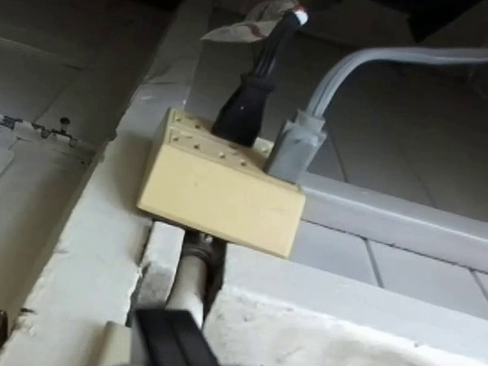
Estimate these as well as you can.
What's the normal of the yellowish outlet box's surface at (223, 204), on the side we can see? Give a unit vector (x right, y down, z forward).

x=0.31, y=-0.30, z=-0.90

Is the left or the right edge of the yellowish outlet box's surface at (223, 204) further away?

The right edge

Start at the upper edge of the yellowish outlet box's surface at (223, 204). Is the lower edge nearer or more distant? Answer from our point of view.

Nearer

